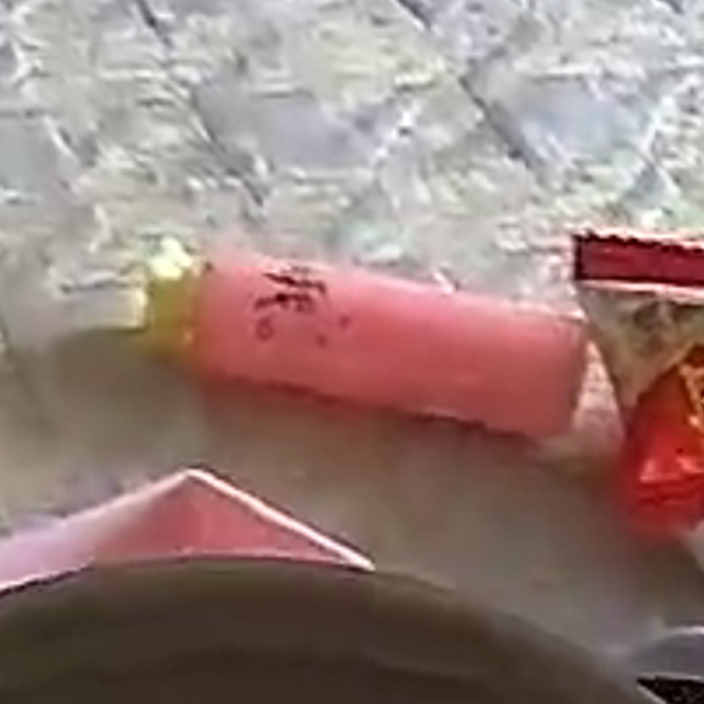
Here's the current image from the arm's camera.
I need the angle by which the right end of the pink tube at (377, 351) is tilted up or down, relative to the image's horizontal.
down by 10 deg
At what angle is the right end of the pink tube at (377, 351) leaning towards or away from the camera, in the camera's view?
towards the camera by 5 deg
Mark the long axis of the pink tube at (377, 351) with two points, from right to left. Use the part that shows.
(618, 394) and (137, 308)
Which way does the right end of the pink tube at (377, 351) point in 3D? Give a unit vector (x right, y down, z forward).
x=0.98, y=0.17, z=-0.10
